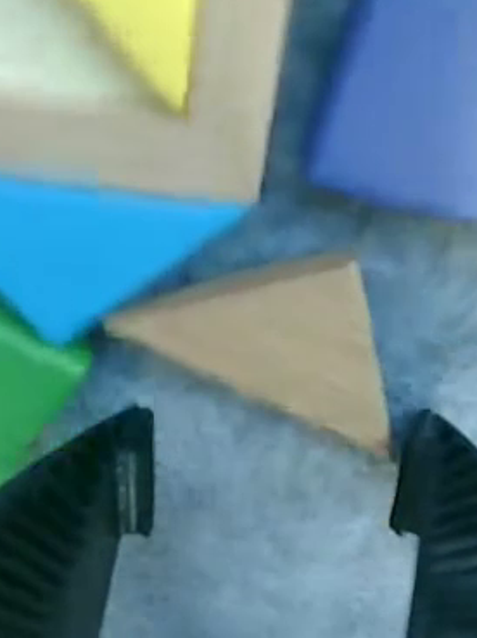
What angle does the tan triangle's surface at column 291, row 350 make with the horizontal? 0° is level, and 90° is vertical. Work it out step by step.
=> Normal (right, down, forward): x=0.05, y=0.49, z=-0.87
Up: x=0.03, y=0.47, z=-0.88
Result: 2 degrees
